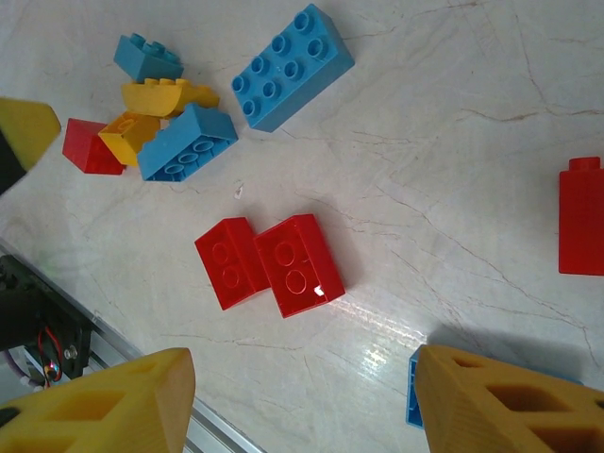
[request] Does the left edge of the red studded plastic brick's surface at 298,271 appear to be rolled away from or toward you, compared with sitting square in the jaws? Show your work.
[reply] Normal (right, down, forward): (-0.54, 0.08, -0.84)
Line between the fingertips: (1.00, -0.01, 0.00)
Result: Away
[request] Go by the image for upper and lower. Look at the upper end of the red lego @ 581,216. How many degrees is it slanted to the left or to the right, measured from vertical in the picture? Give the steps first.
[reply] Ends: upper 582,157; lower 581,274
Result: 1° right
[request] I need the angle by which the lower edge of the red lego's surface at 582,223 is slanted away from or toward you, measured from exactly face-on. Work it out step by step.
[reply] Normal (right, down, forward): (-0.55, 0.06, -0.83)
Result: 3° away
